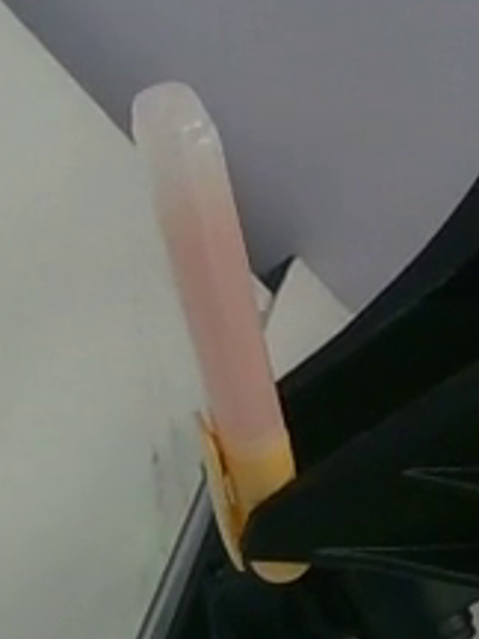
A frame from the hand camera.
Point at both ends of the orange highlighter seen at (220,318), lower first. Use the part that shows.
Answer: (275,559) and (167,82)
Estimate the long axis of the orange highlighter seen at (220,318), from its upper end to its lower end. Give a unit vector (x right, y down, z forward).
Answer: (0.17, 0.80, 0.57)
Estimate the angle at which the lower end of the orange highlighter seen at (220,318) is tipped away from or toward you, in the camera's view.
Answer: away from me by 37 degrees
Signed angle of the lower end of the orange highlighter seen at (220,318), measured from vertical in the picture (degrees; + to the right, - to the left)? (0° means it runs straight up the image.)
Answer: 13
